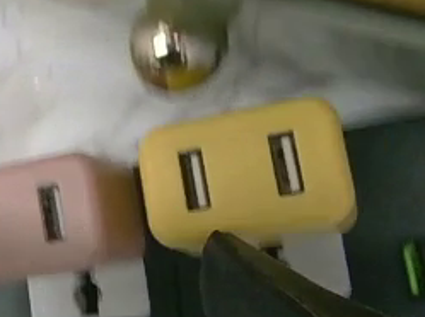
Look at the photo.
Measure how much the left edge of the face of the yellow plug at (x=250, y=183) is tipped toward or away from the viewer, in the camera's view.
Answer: away by 4 deg
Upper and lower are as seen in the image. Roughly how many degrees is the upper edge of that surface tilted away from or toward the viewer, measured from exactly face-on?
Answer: away by 2 deg
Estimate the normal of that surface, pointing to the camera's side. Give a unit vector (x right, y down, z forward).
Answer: [-0.11, -0.06, -0.99]
